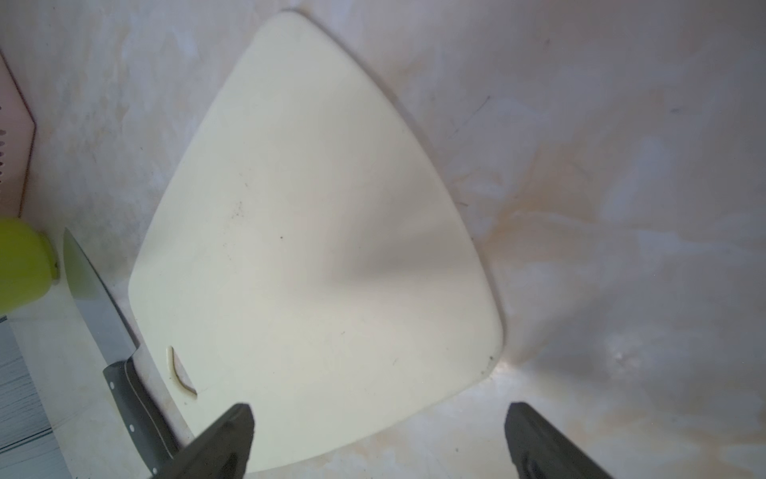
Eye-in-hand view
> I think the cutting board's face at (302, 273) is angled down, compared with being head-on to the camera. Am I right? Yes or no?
yes
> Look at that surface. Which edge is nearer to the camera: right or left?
right
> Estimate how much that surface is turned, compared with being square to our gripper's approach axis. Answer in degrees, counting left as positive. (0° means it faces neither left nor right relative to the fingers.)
25
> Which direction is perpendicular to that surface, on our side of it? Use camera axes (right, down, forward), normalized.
[-0.41, 0.19, -0.89]
